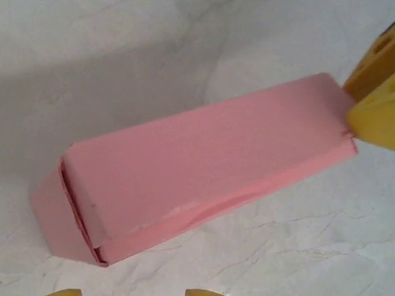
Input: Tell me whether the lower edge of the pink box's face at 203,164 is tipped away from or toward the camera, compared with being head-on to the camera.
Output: toward
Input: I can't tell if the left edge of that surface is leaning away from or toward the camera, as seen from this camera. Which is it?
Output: toward
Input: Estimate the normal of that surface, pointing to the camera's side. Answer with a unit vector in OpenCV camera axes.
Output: x=0.41, y=-0.46, z=-0.79
